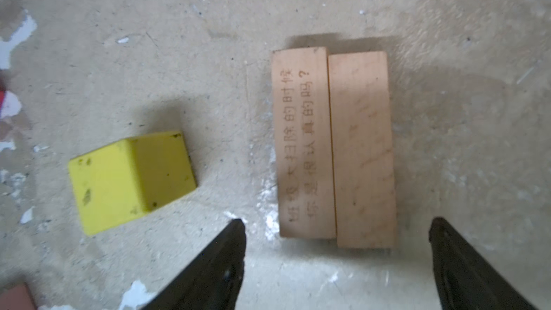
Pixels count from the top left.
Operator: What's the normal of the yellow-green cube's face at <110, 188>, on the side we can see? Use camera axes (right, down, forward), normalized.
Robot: x=-0.35, y=0.20, z=-0.91
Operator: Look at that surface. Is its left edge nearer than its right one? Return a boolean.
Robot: False
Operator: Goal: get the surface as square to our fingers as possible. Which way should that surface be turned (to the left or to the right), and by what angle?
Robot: Turn it 8° right.
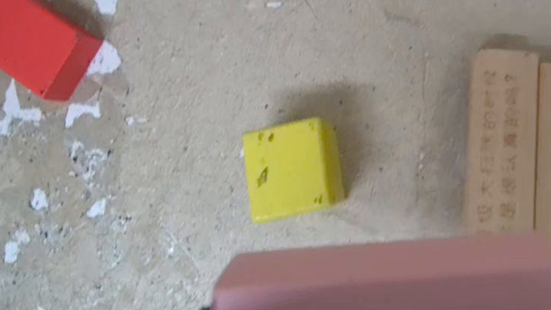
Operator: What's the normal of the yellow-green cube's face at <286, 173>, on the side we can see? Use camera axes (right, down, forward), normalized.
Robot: x=-0.32, y=-0.01, z=-0.95
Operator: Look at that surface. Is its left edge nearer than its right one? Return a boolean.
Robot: False
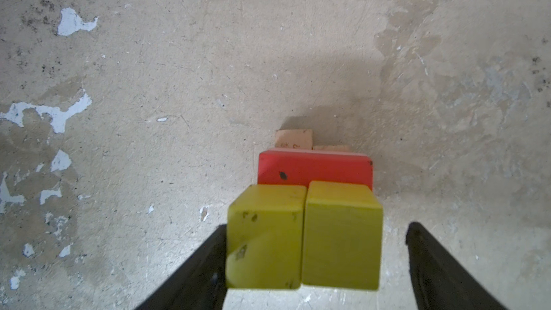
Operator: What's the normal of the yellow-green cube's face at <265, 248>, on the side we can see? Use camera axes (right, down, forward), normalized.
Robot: x=-0.19, y=0.12, z=-0.97
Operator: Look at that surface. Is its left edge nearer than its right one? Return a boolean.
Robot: False
